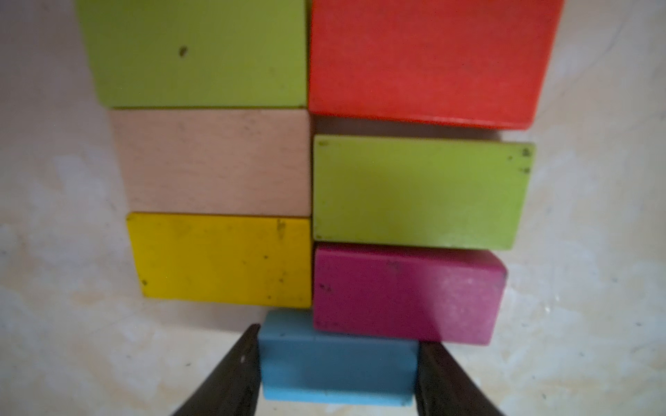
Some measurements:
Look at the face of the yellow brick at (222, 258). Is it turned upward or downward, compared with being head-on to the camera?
downward

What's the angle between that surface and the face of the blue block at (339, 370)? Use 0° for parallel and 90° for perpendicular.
2 deg

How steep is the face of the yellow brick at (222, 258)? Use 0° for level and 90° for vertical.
1 deg

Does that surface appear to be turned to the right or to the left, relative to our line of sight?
to the left

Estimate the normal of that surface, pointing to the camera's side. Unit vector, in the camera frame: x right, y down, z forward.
x=-0.07, y=0.28, z=-0.96

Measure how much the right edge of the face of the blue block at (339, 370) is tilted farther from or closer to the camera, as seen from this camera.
3 deg closer to the camera

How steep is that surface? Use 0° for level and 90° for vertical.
3 deg

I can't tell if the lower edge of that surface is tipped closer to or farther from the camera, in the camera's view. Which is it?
farther from the camera

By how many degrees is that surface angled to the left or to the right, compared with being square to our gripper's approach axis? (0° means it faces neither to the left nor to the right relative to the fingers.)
3 deg to the left

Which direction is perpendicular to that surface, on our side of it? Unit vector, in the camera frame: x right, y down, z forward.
x=-0.06, y=0.24, z=-0.97

